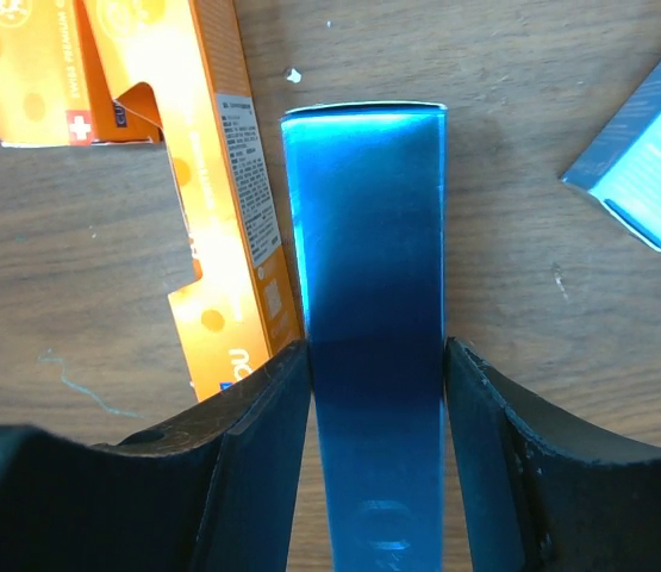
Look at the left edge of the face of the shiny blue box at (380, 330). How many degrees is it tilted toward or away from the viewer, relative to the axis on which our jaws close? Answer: Away from the viewer by 1°.
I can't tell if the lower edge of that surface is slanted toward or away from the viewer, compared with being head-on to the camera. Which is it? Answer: Away from the viewer.
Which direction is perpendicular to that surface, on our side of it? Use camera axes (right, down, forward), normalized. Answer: (-0.13, 0.33, -0.94)
